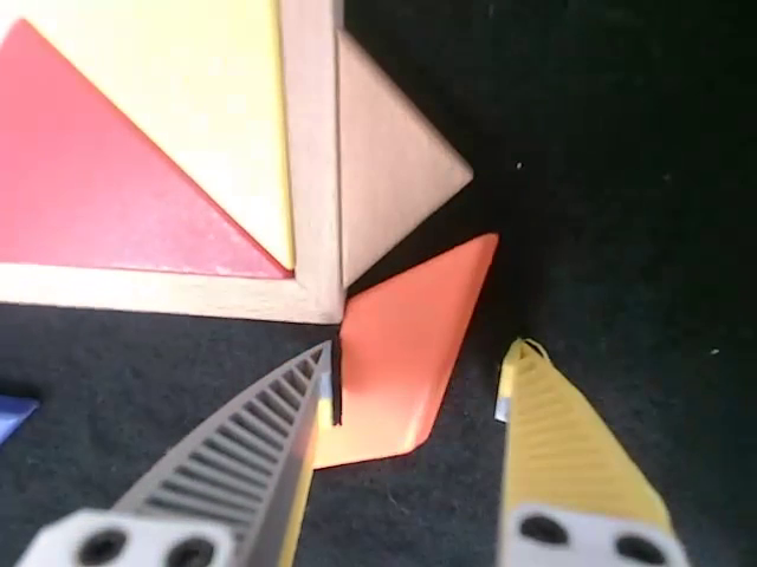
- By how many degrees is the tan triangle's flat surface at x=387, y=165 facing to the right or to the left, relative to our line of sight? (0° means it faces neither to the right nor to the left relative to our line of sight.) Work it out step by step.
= Normal (right, down, forward): (-0.09, 0.41, -0.91)
Result: 5° left
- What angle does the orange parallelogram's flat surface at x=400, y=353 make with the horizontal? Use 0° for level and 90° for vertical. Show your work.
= Normal (right, down, forward): (-0.18, 0.36, -0.92)
Up: (-0.13, 0.39, -0.91)
Result: 3°
